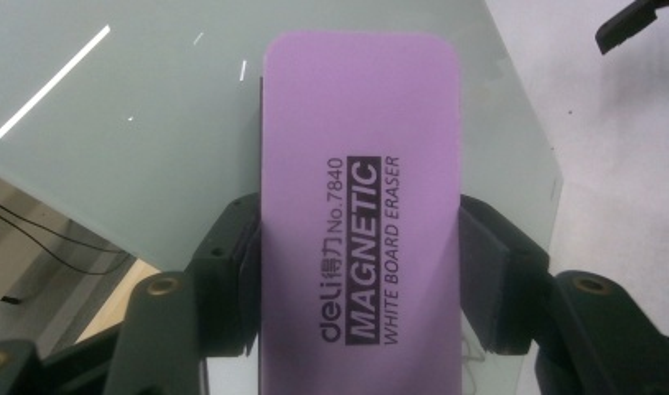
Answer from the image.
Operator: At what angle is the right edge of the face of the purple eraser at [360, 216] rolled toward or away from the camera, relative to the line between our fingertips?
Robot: Away by 4 degrees.
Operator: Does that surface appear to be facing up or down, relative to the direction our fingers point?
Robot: Up.
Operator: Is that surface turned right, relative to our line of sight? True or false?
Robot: True.
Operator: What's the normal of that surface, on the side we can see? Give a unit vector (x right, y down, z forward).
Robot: [0.11, -0.04, -0.99]
